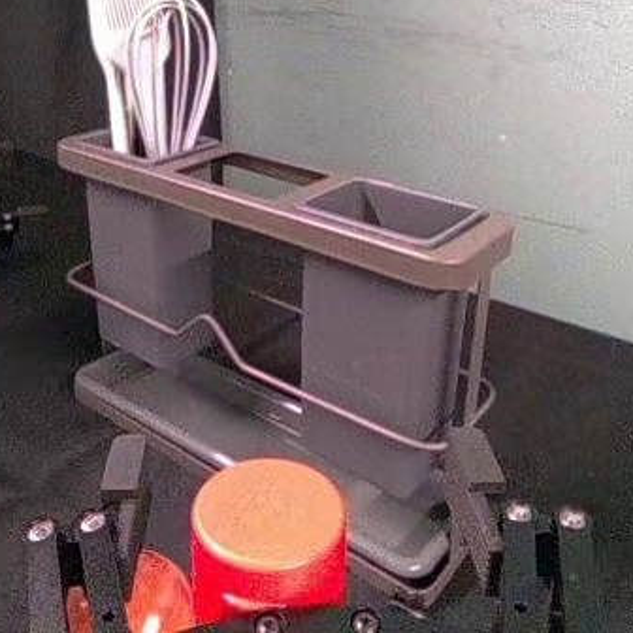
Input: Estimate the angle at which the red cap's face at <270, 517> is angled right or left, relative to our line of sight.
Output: 0°.
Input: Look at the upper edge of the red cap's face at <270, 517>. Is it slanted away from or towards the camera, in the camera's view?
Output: Away from the camera.
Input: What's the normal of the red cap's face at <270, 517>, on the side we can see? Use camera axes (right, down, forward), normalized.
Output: x=0.02, y=-0.87, z=-0.48
